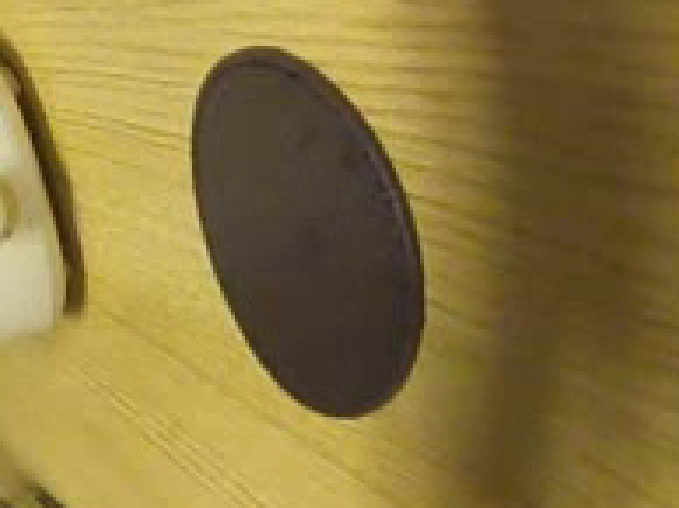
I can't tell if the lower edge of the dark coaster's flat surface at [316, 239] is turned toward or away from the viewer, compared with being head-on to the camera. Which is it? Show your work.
Normal (right, down, forward): x=-0.75, y=0.31, z=-0.58
Result: Away
